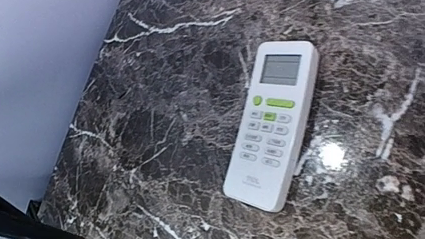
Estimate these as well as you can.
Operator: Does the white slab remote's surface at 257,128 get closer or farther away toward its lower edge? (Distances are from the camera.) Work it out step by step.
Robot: Normal (right, down, forward): [-0.63, -0.28, -0.72]
Result: Closer.
